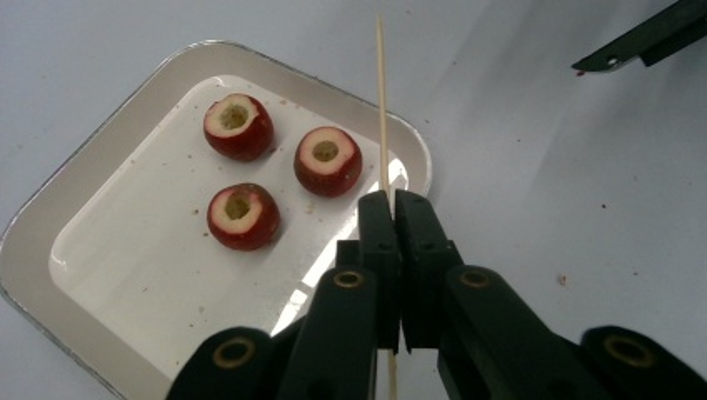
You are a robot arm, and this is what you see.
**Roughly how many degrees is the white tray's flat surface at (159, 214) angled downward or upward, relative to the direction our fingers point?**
40 deg up.

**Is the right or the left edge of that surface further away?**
Left.

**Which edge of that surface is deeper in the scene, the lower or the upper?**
Upper.

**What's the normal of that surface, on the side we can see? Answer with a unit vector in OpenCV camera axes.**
x=-0.07, y=-0.38, z=-0.92

